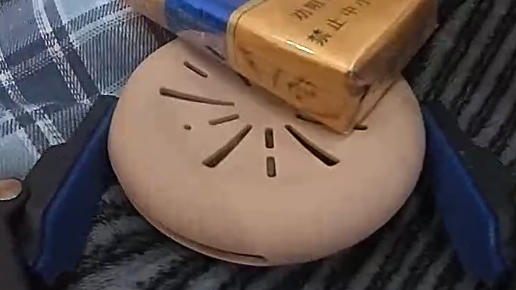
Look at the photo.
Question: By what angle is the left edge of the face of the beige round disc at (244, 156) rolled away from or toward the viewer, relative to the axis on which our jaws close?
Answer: 1° away

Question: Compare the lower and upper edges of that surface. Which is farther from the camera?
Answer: Upper

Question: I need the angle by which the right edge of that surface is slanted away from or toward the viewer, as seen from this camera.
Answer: 3° toward

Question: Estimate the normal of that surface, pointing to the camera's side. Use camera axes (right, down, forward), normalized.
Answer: x=-0.02, y=-0.58, z=-0.81

